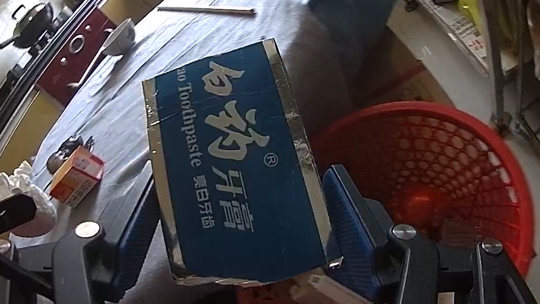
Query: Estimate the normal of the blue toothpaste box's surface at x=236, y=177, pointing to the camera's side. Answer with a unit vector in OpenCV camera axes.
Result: (0.06, -0.29, -0.95)
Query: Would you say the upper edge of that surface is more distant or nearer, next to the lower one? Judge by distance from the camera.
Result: More distant
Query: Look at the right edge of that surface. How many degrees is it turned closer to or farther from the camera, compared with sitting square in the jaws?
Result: Closer to the camera by 1 degree
